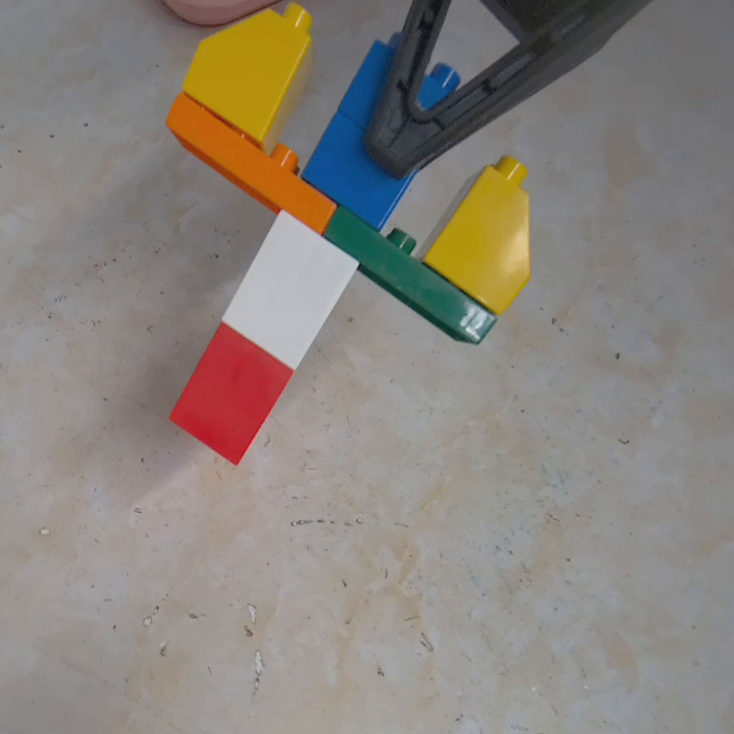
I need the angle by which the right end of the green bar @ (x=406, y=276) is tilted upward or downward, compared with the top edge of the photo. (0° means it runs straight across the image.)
Down by 38°.

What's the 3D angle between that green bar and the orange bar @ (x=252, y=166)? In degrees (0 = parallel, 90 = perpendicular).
8°.

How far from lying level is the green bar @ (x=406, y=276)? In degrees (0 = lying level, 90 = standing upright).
8°.

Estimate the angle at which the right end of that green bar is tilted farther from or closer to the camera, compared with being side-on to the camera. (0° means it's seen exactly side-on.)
Farther by 1°.

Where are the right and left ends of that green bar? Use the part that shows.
(x=484, y=336) and (x=331, y=218)

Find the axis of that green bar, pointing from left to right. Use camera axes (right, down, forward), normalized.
x=0.79, y=0.61, z=0.06

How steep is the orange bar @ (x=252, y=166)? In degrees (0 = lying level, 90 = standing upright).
12°.

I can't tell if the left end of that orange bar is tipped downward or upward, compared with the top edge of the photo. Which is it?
Up.

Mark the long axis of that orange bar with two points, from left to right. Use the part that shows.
(x=170, y=110) and (x=330, y=221)

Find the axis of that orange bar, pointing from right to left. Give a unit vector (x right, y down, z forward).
x=-0.81, y=-0.56, z=-0.19

